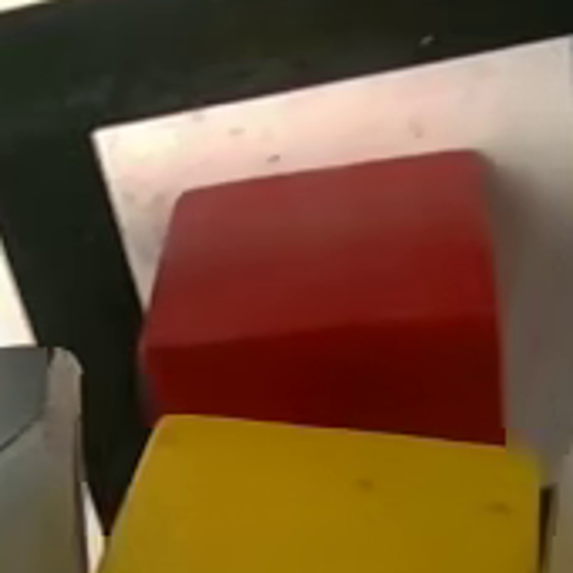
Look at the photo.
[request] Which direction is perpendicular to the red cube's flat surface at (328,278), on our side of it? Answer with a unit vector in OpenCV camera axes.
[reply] x=-0.14, y=-0.84, z=-0.52
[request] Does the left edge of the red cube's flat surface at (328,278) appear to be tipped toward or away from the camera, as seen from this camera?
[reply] Away
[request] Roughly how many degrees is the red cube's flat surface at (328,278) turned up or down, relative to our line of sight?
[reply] Up by 58 degrees
